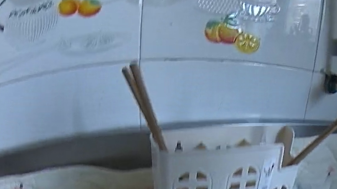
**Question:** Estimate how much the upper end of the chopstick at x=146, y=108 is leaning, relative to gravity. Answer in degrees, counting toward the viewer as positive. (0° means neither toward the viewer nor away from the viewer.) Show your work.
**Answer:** Ends: upper x=128, y=64; lower x=164, y=151
Axis, lower to upper (right, down, forward): [-0.37, -0.93, -0.02]
Up: [0.00, -0.98, -0.21]
Result: -13

